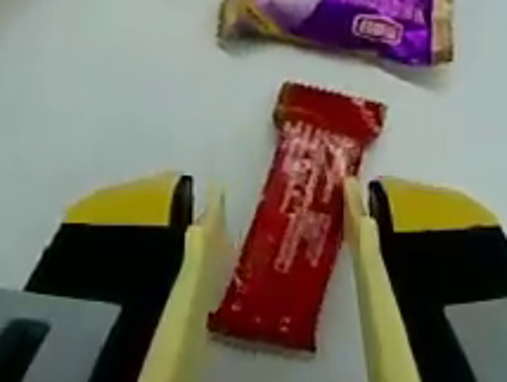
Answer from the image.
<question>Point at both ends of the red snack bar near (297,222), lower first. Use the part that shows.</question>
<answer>(261,348) and (329,93)</answer>
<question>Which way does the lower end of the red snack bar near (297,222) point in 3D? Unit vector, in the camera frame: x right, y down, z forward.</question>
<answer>(-0.27, 0.95, -0.15)</answer>
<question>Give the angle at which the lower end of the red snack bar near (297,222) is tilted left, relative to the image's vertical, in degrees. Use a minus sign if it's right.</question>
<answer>15</answer>
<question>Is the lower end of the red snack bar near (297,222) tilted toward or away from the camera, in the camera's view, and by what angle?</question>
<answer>7 degrees toward the camera</answer>
